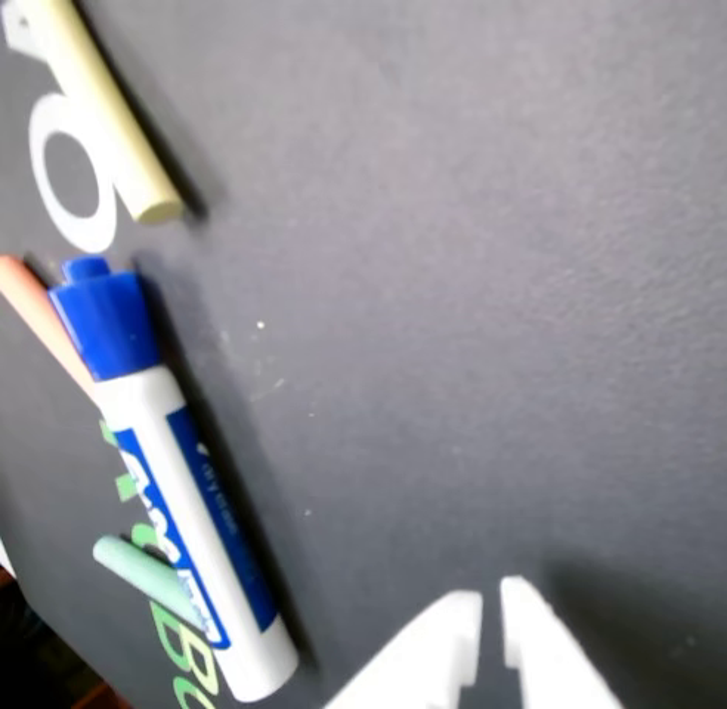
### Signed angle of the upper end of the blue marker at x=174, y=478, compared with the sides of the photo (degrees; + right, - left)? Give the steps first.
Ends: upper x=77, y=258; lower x=271, y=693
Result: -24

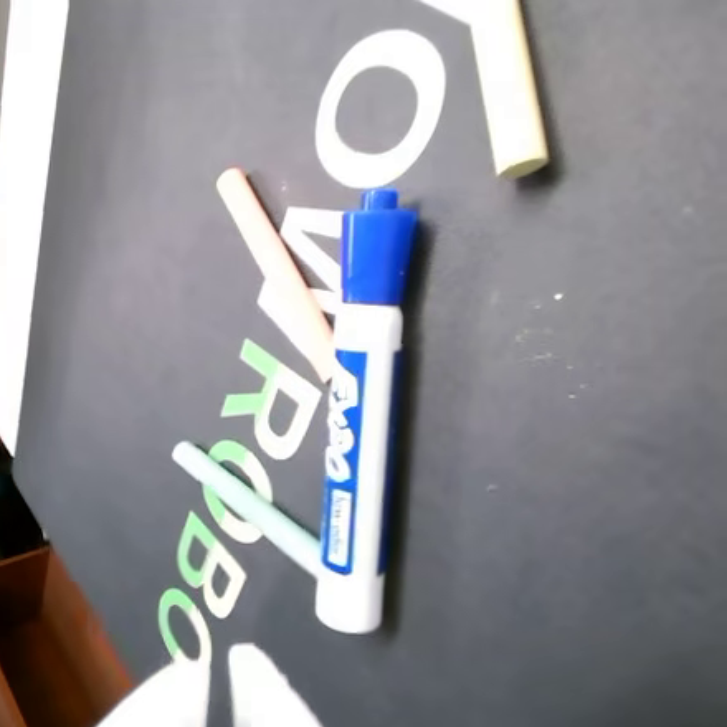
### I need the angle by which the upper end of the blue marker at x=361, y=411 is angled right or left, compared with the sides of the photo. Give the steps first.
Ends: upper x=381, y=189; lower x=343, y=632
Result: right by 5°

